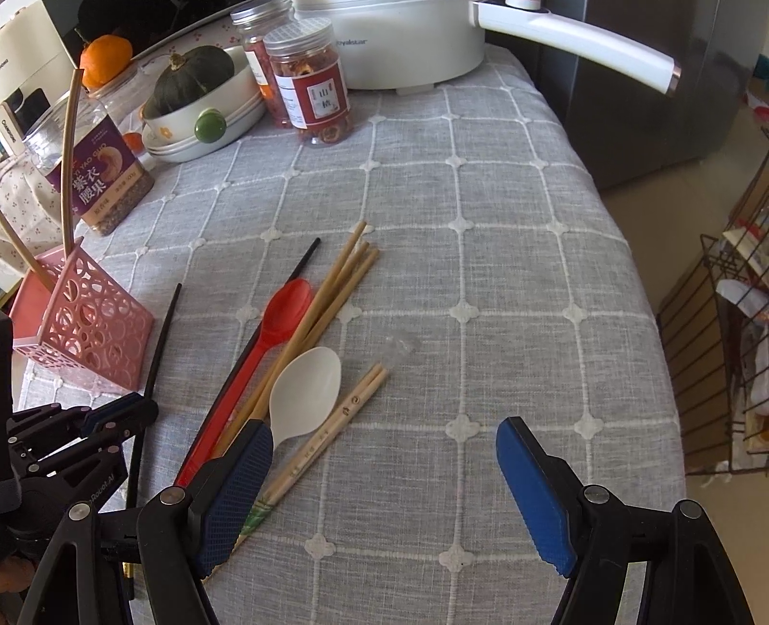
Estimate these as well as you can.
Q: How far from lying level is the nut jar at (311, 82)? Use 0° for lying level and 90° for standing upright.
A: 89 degrees
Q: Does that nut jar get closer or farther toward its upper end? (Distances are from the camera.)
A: Closer
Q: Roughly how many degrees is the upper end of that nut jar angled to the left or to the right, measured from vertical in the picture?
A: 18 degrees to the left
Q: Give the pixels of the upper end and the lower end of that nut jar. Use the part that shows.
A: (291, 22) and (330, 144)
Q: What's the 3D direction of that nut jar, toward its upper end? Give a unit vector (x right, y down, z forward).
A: [-0.15, -0.47, -0.87]
